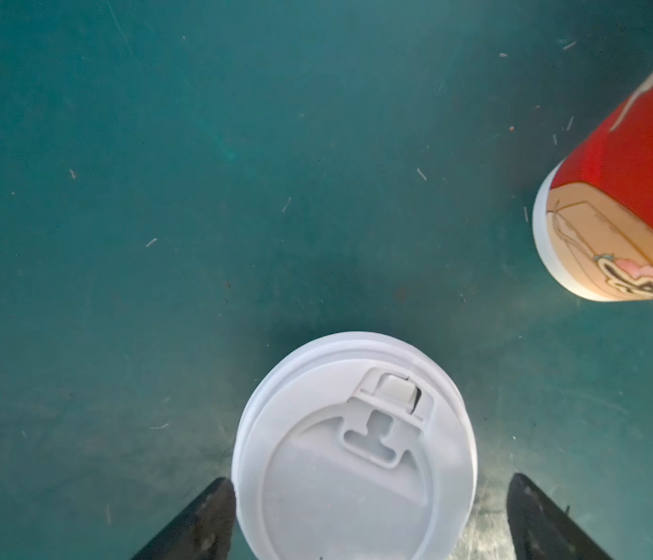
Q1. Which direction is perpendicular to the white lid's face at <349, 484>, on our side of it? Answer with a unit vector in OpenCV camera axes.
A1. x=-0.08, y=-0.05, z=-1.00

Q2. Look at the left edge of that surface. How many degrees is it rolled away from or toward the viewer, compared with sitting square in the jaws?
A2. 4 degrees toward.

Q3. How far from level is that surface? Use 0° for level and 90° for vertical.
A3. 4 degrees.

